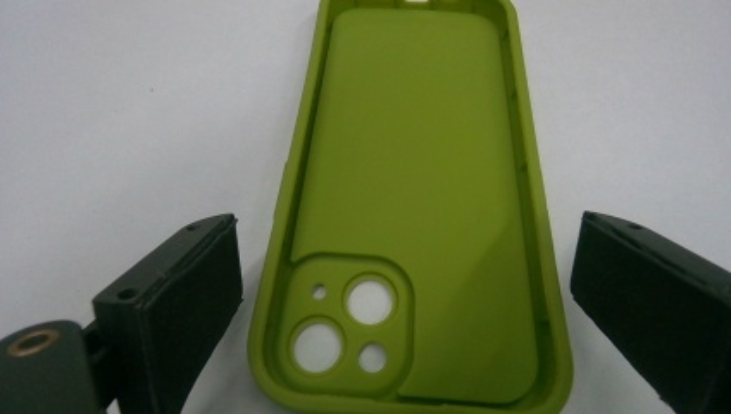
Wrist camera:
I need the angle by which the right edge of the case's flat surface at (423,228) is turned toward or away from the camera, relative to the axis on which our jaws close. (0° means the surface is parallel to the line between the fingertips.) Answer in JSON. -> {"direction": "none", "degrees": 0}
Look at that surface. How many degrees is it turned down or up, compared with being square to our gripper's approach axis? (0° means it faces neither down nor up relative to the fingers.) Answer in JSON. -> {"direction": "up", "degrees": 43}
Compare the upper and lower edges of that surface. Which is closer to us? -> Lower.
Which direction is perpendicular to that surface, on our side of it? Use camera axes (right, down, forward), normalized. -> [-0.01, -0.44, -0.90]
